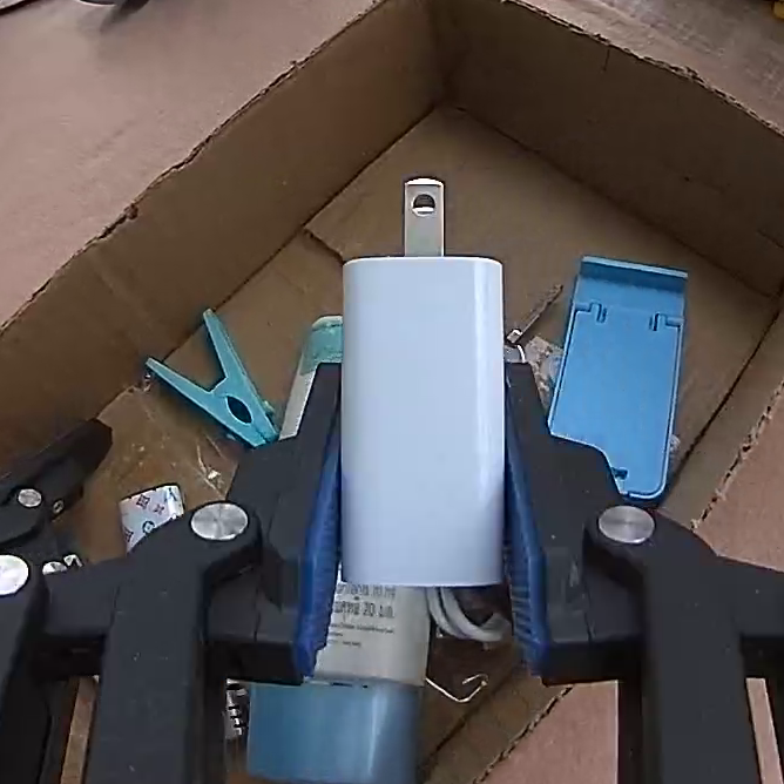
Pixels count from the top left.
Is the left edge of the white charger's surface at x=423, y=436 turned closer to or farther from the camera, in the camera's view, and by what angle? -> 2 degrees farther
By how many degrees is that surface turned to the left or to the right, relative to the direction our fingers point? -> 3 degrees left
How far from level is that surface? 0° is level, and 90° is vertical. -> 17 degrees
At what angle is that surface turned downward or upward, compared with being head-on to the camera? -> 0 degrees
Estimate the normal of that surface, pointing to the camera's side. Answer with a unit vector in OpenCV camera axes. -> [-0.07, -0.06, -1.00]
